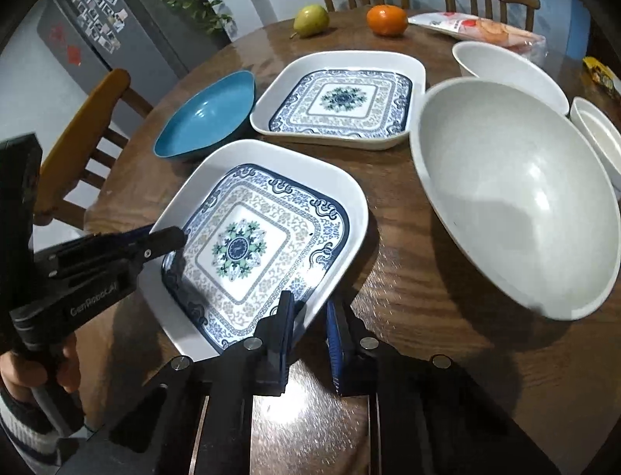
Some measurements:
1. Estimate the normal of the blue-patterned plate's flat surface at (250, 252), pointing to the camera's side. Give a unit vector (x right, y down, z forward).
[-0.26, -0.37, -0.89]
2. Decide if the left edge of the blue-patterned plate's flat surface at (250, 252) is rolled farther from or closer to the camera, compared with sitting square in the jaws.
Farther from the camera
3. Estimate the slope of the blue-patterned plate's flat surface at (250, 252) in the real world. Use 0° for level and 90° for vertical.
1 deg
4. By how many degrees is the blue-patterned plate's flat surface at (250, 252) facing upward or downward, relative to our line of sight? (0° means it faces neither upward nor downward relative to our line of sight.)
21 deg upward
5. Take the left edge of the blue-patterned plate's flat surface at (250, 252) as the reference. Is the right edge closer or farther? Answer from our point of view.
Closer
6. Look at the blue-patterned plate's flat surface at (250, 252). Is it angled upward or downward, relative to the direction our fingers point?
Upward
